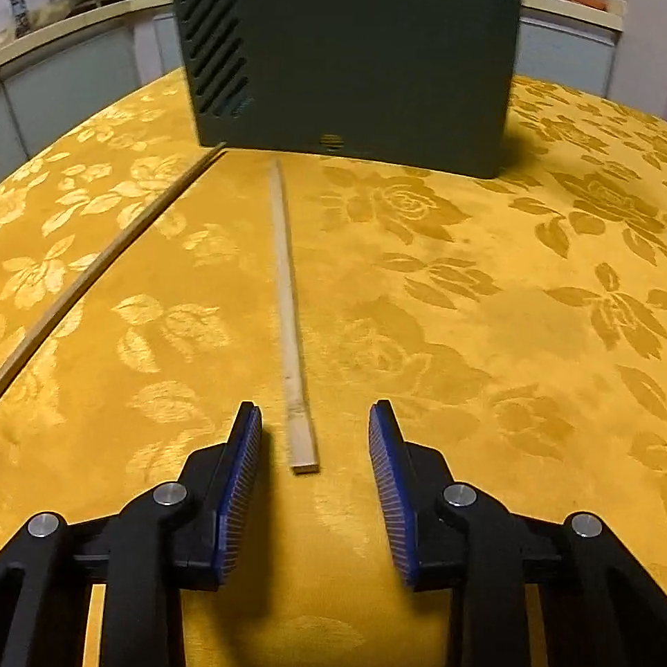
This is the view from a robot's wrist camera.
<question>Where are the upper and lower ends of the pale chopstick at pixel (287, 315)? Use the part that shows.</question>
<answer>(275, 158) and (302, 472)</answer>
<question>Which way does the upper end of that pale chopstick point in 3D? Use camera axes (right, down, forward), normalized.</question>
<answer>x=-0.13, y=-0.74, z=0.65</answer>
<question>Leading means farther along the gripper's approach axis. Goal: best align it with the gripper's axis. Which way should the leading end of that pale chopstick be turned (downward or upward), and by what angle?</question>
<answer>Turn it 31 degrees downward.</answer>
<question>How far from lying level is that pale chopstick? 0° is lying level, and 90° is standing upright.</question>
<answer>1 degree.</answer>
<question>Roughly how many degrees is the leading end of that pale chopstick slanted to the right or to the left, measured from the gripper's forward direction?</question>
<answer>7 degrees to the left.</answer>
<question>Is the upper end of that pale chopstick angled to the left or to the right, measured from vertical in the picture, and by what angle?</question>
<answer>5 degrees to the left.</answer>
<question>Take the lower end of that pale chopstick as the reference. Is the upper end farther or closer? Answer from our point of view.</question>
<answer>Farther.</answer>
